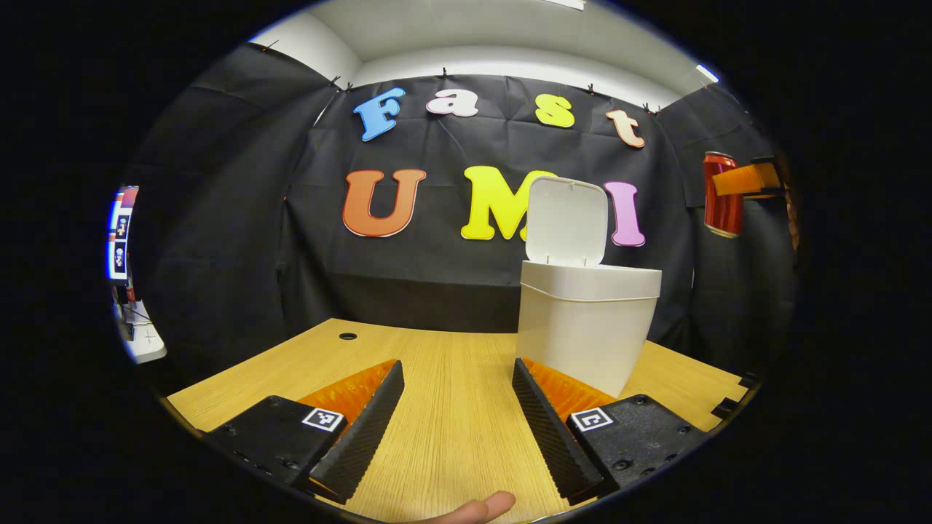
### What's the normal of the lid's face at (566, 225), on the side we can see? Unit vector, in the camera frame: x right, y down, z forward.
(0.06, 0.09, -0.99)

